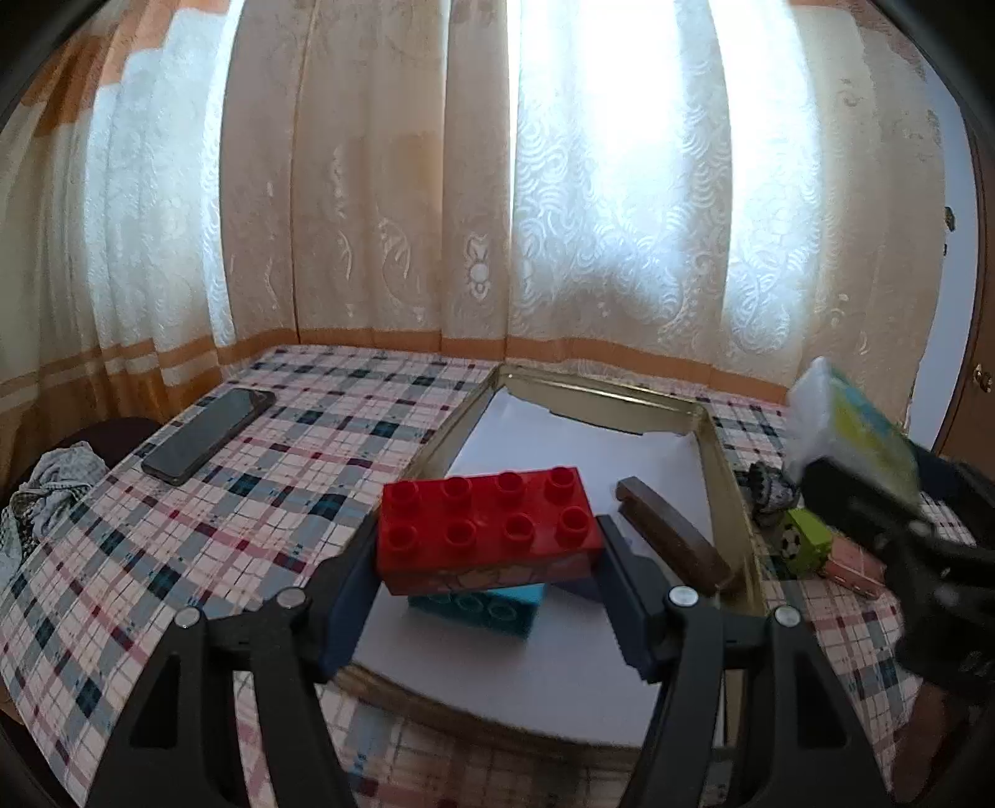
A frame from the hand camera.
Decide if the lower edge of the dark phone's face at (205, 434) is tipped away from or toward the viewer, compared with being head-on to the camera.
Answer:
toward the viewer
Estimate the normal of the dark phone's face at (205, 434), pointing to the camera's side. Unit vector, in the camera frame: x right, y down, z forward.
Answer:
[0.06, -0.87, -0.48]
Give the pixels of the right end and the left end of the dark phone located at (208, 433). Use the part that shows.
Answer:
(269, 386) and (152, 484)
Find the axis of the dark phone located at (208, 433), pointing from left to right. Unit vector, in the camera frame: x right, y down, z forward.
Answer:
[0.18, -0.46, 0.87]
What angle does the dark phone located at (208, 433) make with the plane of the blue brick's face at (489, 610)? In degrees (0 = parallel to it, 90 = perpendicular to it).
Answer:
84 degrees
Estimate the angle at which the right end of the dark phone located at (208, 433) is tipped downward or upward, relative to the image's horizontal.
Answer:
40 degrees upward
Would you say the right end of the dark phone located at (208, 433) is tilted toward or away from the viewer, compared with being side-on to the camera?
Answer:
away from the viewer
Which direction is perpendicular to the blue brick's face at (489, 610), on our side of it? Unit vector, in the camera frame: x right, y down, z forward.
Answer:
[-0.25, 0.39, -0.89]
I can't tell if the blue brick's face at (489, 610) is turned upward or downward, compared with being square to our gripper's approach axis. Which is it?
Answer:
downward
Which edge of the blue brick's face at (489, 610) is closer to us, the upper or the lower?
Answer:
the upper edge
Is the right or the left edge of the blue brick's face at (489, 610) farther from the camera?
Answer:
the left edge
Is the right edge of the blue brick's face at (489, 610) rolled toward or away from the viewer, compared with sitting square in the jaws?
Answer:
toward the viewer
